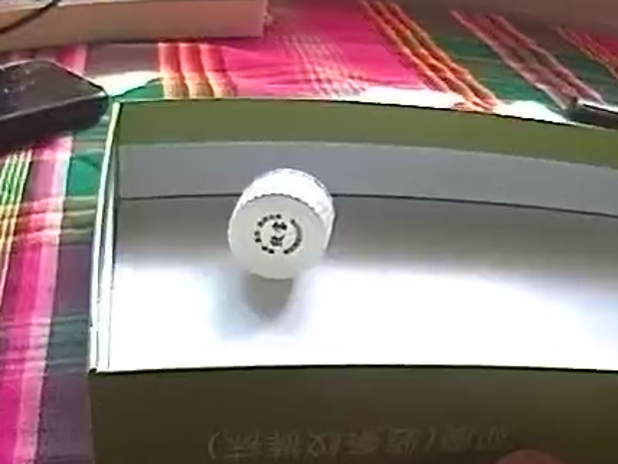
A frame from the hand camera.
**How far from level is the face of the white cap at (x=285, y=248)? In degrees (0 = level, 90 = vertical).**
84°

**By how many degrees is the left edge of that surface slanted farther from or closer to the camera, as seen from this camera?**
7° farther

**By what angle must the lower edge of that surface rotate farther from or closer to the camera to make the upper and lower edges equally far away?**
turn it 22° closer to the camera

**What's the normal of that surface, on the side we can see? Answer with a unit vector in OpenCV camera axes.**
[-0.10, 0.36, -0.93]

